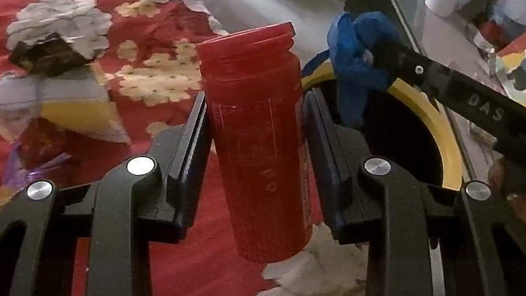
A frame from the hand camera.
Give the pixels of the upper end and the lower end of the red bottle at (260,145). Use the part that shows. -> (244,28) and (277,261)
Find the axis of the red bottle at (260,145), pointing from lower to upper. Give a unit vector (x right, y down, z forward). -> [-0.12, -0.91, -0.40]
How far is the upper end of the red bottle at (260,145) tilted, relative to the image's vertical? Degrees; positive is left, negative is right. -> 8
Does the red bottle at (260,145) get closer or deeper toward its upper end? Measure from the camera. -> closer
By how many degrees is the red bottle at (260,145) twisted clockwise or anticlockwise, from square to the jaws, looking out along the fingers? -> anticlockwise by 8°
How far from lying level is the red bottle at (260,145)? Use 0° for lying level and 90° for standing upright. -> 50°
